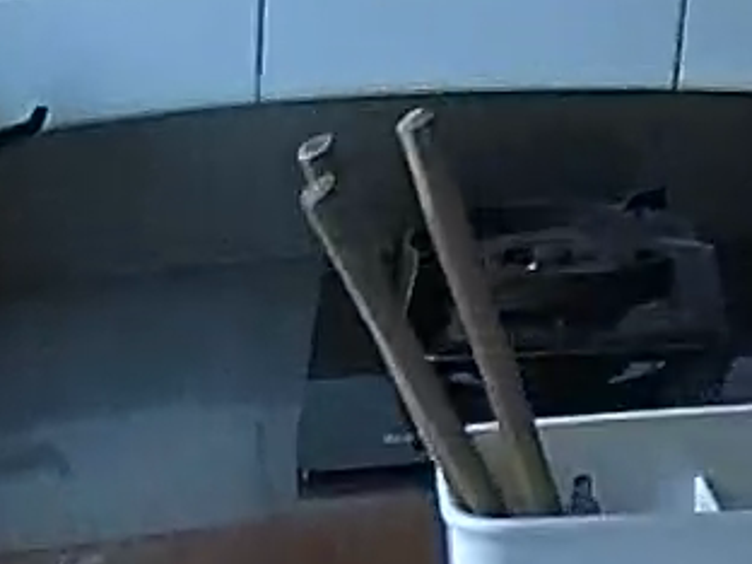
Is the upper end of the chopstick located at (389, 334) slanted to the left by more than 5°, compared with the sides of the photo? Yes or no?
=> Yes.
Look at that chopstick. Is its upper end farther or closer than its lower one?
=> Closer.
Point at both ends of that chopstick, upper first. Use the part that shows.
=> (294, 148) and (490, 519)
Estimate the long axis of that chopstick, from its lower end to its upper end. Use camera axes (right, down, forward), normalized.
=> [-0.41, -0.75, -0.52]
